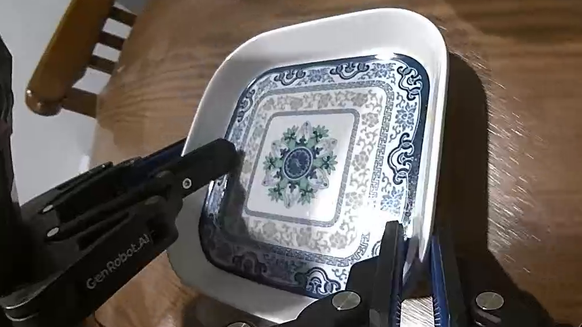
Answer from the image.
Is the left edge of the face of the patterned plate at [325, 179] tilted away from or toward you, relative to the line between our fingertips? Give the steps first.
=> Normal (right, down, forward): (-0.59, -0.33, -0.74)
Line between the fingertips: (0.94, 0.01, -0.34)
Result: Away from me
